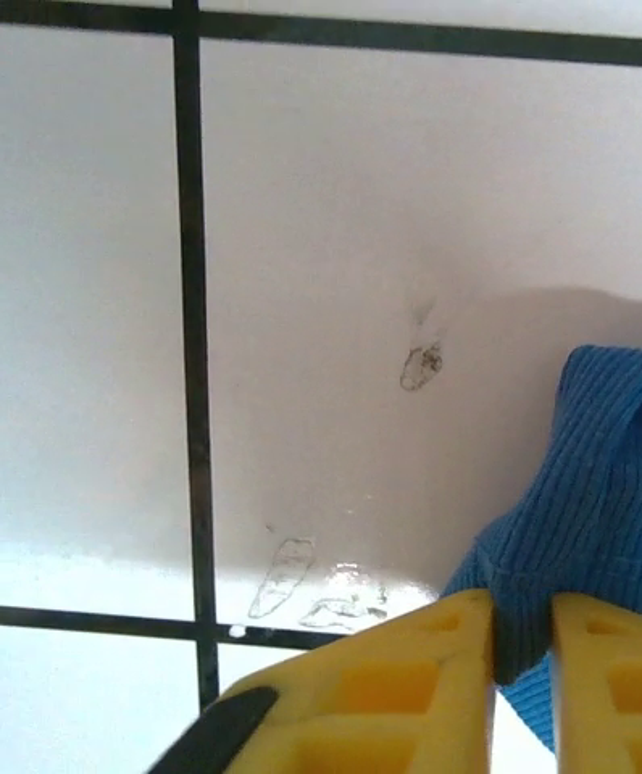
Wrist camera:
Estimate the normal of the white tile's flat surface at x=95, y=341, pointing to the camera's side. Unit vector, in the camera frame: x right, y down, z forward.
(-0.31, 0.20, -0.93)

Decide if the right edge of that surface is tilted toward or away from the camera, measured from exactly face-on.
toward the camera

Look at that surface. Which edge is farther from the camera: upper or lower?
the lower edge

